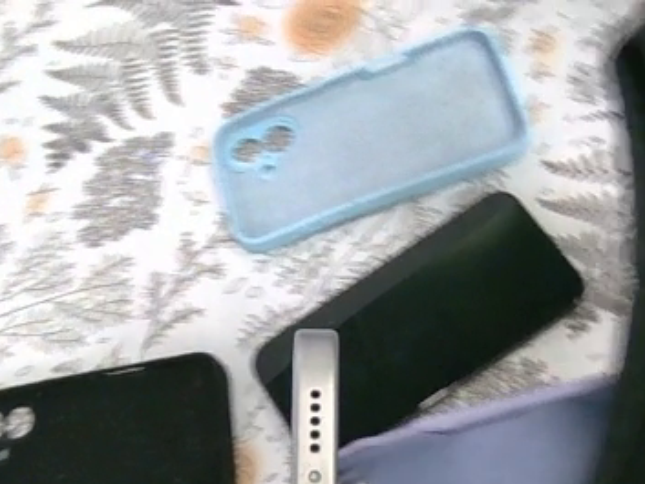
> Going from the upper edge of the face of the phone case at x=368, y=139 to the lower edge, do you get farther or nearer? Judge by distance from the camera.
Nearer.
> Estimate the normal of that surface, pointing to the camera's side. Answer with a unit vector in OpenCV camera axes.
[-0.24, -0.46, -0.85]
